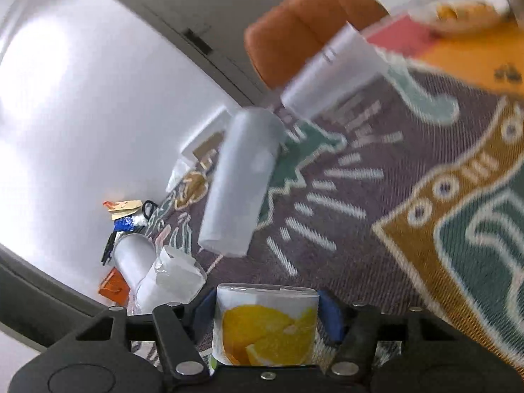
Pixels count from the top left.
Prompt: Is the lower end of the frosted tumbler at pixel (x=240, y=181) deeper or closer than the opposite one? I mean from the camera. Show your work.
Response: Ends: lower (x=219, y=254); upper (x=263, y=108)
Axis, upper to lower (right, down, forward): [-0.22, 0.88, -0.42]
Result: closer

